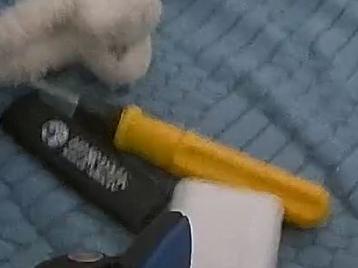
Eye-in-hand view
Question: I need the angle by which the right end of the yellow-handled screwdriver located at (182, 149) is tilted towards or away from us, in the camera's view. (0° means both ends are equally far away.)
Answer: Towards us by 15 degrees

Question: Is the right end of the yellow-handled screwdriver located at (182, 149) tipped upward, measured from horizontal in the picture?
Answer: Nope

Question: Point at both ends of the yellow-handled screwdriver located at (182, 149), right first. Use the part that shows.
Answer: (331, 206) and (36, 89)

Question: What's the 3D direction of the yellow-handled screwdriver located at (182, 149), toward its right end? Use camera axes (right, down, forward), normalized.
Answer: x=0.90, y=0.35, z=-0.26

